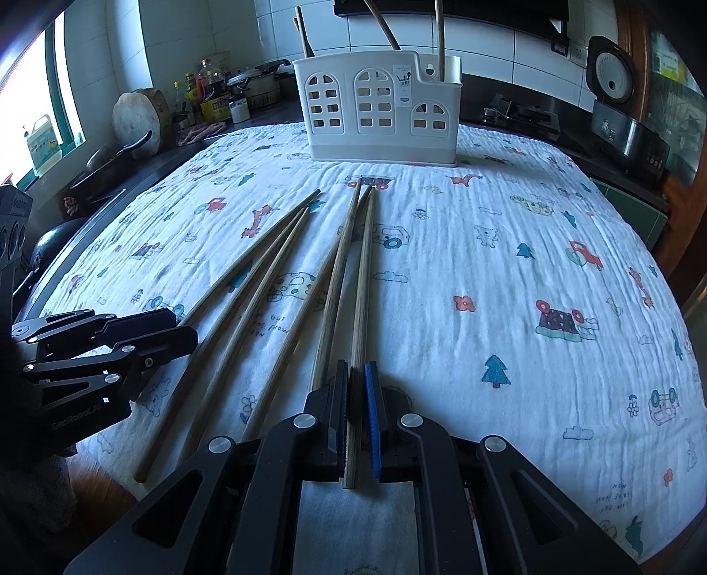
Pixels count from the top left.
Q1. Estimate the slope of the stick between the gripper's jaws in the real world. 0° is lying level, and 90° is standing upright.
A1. 1°

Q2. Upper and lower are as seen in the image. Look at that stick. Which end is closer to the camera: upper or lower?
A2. Lower

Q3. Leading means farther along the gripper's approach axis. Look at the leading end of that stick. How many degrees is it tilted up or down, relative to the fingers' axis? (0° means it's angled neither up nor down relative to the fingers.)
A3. Up by 36°

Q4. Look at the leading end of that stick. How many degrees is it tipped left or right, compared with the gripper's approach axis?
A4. Right by 5°

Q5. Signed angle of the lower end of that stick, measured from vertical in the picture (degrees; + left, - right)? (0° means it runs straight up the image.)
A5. 4

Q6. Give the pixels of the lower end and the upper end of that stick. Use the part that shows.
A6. x=348, y=488 and x=369, y=193

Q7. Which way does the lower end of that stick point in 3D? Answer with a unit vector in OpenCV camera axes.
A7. x=-0.07, y=0.74, z=-0.67

